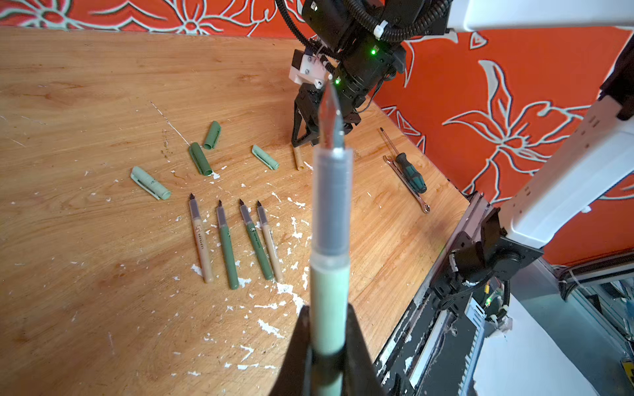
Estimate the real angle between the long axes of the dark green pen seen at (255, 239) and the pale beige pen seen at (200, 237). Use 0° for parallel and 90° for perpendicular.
4°
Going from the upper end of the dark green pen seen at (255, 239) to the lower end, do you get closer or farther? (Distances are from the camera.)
closer
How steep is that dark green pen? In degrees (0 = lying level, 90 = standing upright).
0°
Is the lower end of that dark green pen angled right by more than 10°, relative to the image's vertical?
yes
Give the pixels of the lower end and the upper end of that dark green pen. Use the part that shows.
(270, 279) and (239, 199)
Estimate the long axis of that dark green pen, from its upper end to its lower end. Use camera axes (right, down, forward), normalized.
(0.46, 0.82, -0.34)
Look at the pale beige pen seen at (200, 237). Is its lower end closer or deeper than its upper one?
closer
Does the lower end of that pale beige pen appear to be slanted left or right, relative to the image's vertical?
right
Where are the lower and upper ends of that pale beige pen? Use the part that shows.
(209, 282) and (190, 193)
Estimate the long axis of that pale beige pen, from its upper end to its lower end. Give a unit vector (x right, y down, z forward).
(0.41, 0.83, -0.38)
